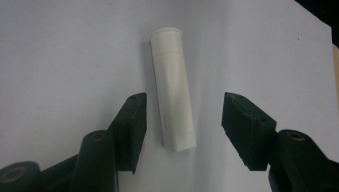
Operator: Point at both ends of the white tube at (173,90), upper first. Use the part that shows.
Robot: (164,27) and (180,151)
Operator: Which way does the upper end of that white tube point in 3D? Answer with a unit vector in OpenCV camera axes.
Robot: (-0.13, -0.99, 0.04)
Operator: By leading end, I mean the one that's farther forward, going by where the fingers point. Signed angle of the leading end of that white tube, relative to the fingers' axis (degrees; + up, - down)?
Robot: 70
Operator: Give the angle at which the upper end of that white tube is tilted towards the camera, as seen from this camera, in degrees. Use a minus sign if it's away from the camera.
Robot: -5
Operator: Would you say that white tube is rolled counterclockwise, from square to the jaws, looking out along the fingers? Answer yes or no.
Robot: Yes
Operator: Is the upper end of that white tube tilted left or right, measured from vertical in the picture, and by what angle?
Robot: 7 deg left
